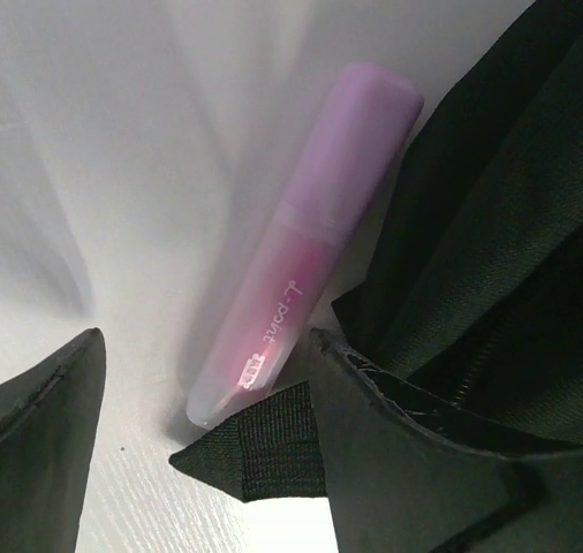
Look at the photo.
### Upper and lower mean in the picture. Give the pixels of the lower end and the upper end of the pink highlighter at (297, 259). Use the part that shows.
(205, 429) and (396, 74)

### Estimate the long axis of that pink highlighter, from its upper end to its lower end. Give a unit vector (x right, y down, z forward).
(-0.45, 0.85, 0.26)

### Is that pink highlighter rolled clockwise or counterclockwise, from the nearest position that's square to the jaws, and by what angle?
27 degrees clockwise

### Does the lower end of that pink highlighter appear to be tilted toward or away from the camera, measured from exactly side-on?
away

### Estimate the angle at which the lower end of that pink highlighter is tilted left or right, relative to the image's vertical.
28 degrees left

